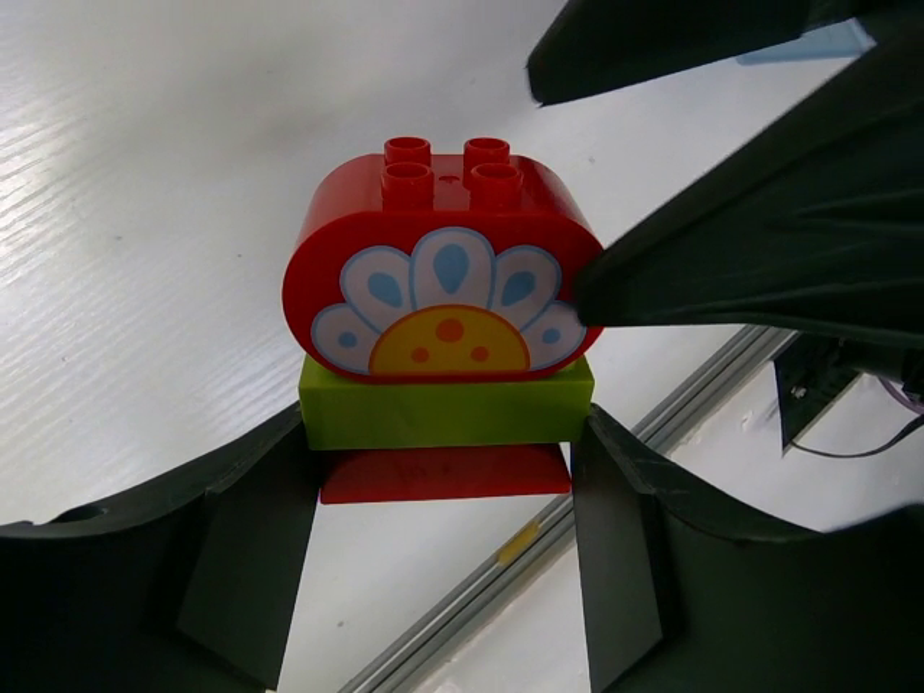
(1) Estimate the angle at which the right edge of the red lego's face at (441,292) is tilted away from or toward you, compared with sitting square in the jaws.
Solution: 5 degrees away
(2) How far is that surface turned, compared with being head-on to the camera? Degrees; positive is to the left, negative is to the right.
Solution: -3
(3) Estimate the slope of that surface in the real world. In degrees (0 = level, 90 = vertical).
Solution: 28 degrees
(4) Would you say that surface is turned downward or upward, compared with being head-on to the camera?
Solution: down
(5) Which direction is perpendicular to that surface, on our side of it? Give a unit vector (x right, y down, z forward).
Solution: [0.08, 0.58, -0.81]
